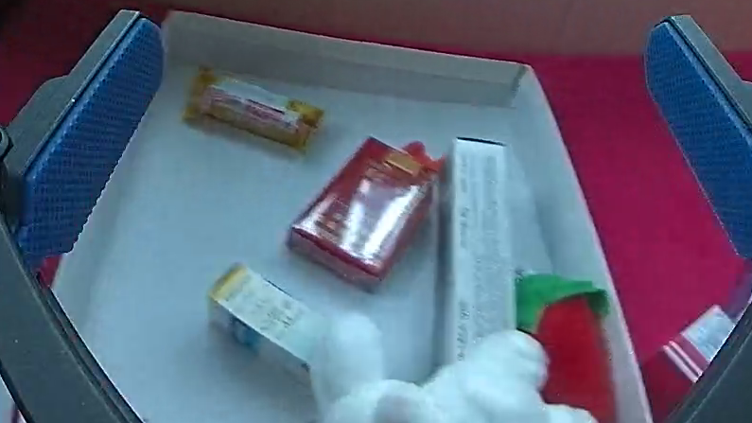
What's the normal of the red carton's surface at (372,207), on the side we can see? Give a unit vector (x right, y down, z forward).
x=0.20, y=-0.56, z=-0.81

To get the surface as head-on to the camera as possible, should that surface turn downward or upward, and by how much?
Turn it downward by 35 degrees

